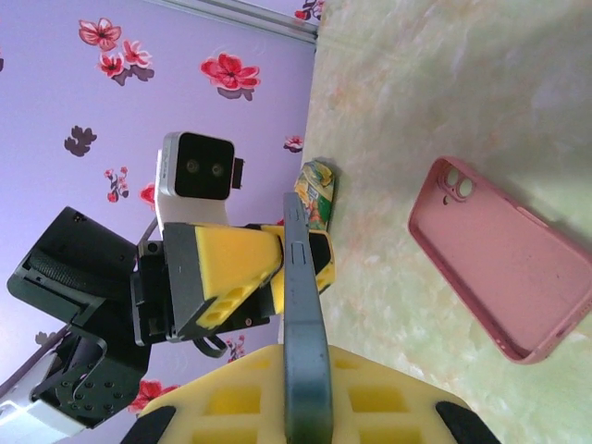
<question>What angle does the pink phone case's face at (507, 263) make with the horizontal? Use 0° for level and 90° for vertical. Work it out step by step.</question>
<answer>Normal (right, down, forward): x=-0.94, y=-0.14, z=-0.31
Up: x=-0.95, y=-0.12, z=-0.30
Result: 1 deg</answer>
